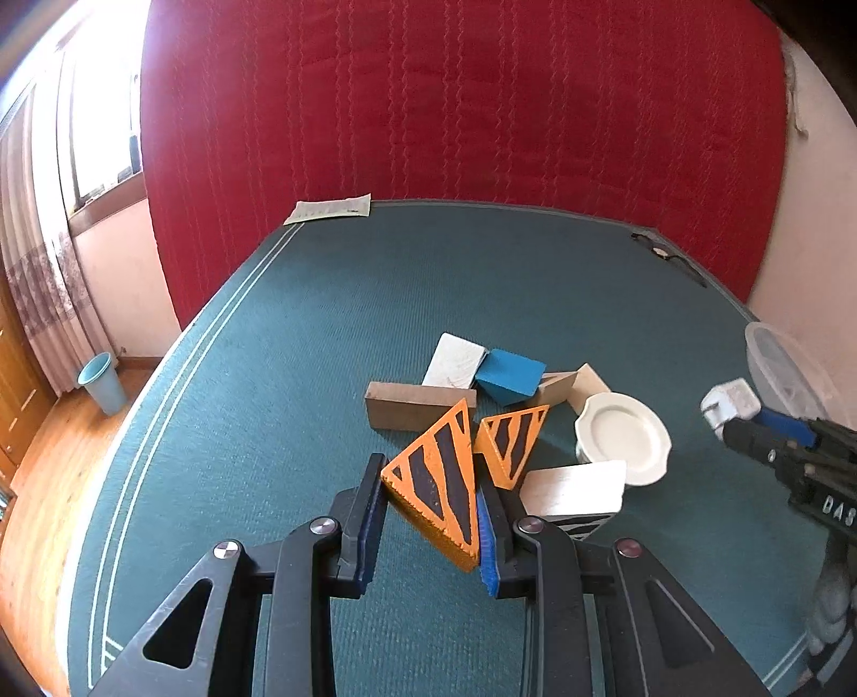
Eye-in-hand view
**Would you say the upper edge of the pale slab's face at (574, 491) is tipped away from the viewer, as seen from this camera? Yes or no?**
yes

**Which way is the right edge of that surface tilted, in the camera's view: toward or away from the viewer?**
toward

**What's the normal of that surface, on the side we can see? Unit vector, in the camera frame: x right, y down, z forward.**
(-0.59, -0.77, -0.26)

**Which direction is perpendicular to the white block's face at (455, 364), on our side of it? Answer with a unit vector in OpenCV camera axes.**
(-0.35, -0.20, -0.92)

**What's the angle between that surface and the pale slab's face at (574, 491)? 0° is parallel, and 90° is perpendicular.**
53 degrees

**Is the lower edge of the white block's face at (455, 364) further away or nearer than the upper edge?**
nearer

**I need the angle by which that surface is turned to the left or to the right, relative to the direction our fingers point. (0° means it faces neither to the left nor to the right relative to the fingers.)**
22 degrees left

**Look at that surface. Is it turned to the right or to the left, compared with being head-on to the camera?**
left

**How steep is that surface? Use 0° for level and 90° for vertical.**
43 degrees

